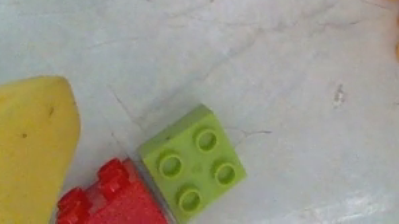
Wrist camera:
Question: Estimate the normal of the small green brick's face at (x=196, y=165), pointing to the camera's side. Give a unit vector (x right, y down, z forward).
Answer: (0.21, 0.15, -0.97)

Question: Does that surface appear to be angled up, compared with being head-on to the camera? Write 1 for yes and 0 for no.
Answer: 0

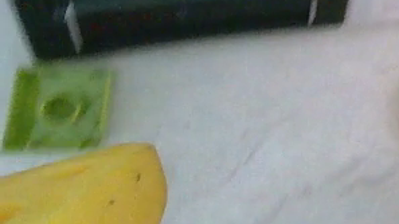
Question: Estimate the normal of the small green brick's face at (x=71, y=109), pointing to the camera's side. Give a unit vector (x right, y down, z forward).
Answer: (0.02, 0.17, -0.98)

